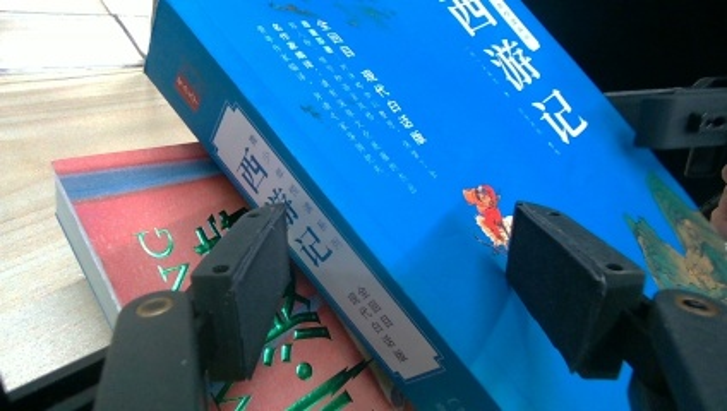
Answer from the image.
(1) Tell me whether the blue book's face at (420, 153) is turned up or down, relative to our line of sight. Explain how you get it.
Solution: Normal (right, down, forward): x=0.42, y=-0.45, z=-0.79
Result: up
